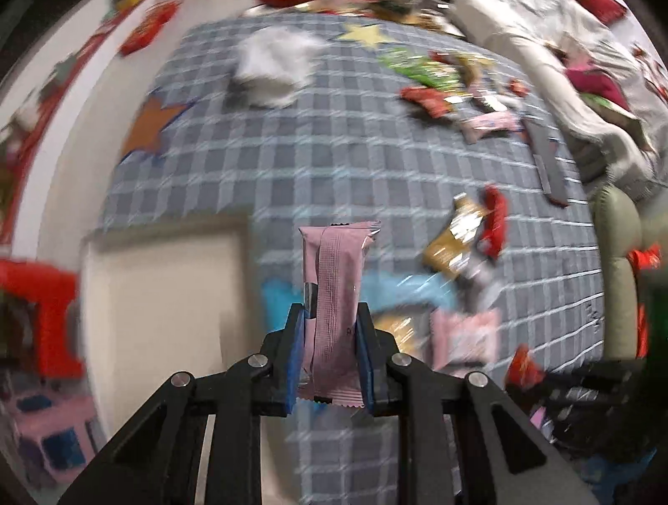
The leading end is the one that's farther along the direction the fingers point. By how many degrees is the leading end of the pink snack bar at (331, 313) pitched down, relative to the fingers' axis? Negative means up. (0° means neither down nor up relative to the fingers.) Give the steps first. Ends: upper (332, 220); lower (330, 406)
Axis, lower to upper (right, down, forward): x=0.01, y=-0.99, z=0.15
Fingers: x=-0.03, y=-0.29, z=0.96
Result: -65
